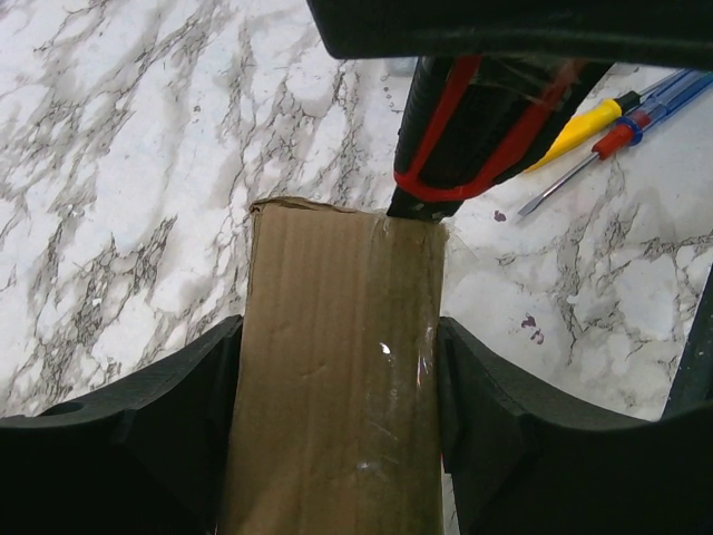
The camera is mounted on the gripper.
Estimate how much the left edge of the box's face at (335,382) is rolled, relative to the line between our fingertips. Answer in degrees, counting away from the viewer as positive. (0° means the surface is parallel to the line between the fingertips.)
-3

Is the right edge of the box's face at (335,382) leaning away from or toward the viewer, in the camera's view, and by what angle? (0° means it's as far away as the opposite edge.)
0°

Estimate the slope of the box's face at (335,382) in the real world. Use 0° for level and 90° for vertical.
11°

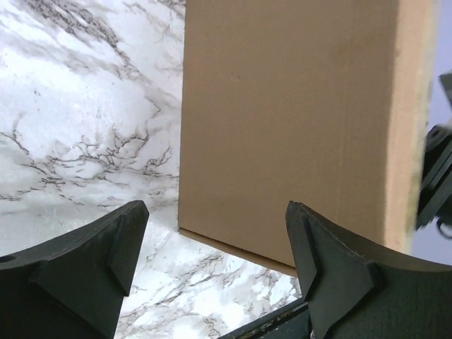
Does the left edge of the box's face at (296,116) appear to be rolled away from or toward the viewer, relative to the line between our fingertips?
away

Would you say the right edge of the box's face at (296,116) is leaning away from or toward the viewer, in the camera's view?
toward

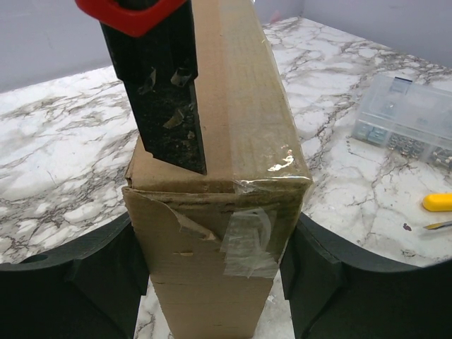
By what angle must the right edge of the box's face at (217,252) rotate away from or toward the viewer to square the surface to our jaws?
turn it toward the viewer by 2°

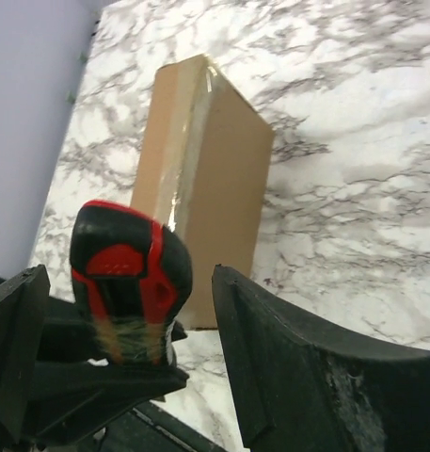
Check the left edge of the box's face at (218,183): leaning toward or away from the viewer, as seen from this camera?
toward

